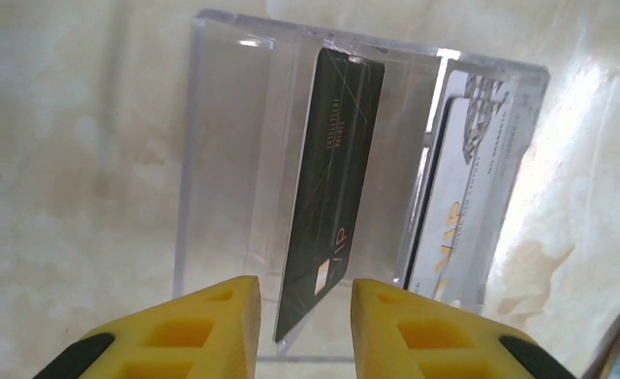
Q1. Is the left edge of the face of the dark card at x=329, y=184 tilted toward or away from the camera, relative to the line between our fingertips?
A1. toward the camera

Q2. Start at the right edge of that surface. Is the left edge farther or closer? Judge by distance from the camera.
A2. closer

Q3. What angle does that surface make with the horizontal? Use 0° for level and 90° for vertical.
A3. 63°

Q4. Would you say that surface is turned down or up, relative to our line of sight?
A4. down

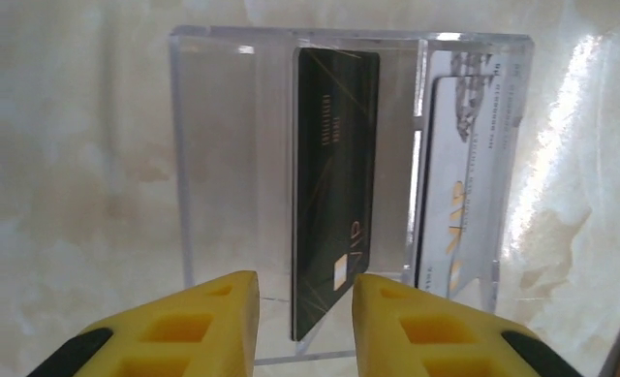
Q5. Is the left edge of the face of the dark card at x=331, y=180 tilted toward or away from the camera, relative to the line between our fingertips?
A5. toward the camera

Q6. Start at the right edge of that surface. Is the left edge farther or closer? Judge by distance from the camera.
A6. closer

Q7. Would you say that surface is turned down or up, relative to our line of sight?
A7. down

